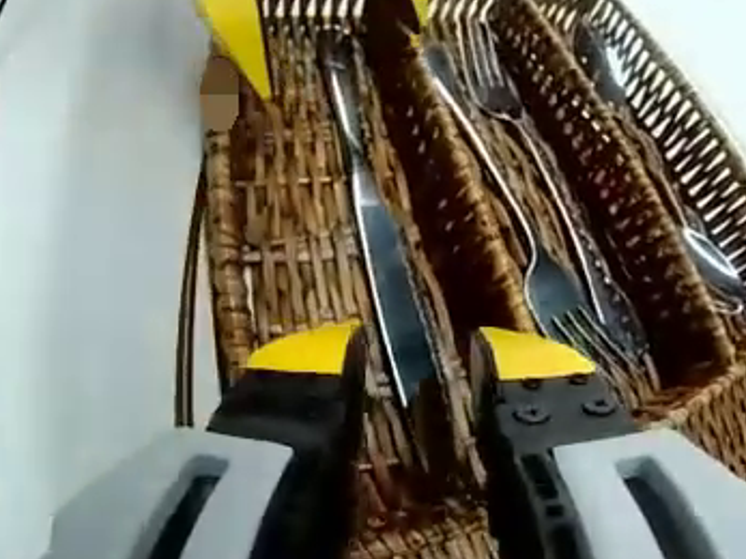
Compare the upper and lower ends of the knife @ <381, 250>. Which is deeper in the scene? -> Upper
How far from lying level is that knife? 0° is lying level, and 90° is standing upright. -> 1°
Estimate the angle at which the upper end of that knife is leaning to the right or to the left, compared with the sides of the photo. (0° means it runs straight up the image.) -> 15° left
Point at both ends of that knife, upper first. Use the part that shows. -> <328, 32> and <442, 462>
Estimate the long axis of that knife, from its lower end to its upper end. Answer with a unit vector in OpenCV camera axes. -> x=-0.22, y=-0.92, z=0.33
